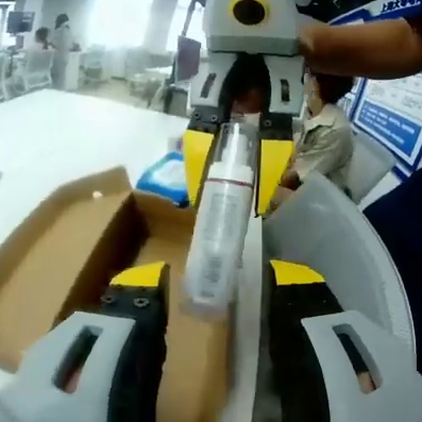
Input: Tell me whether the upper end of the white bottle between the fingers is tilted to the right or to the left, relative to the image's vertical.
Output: right
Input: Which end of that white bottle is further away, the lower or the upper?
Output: upper
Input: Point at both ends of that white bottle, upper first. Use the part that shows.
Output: 241,123 and 201,316
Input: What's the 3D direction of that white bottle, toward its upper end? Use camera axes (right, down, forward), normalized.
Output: [0.21, -0.96, 0.20]
